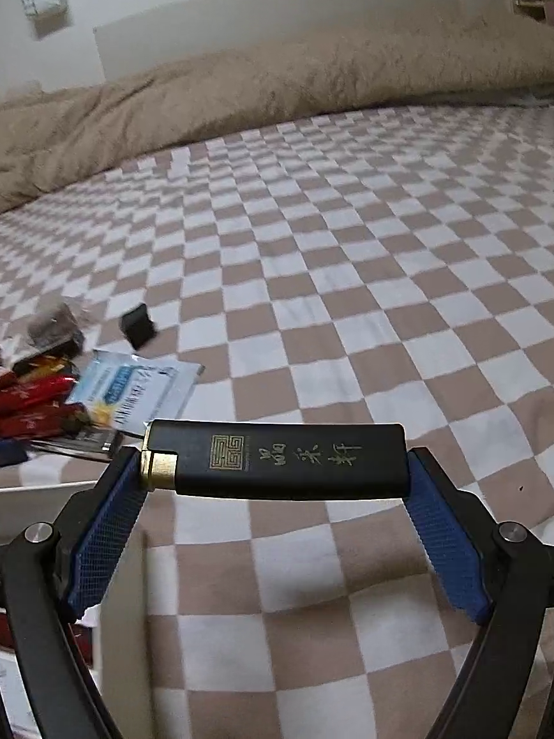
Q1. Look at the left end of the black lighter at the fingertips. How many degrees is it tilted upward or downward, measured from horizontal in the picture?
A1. 3° upward

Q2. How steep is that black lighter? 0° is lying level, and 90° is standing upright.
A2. 11°

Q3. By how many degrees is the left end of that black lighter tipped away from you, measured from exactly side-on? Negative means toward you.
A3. 0

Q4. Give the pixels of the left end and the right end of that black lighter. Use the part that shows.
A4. (139, 452) and (410, 465)

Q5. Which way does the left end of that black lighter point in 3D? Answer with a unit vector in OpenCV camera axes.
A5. [-1.00, -0.05, 0.01]

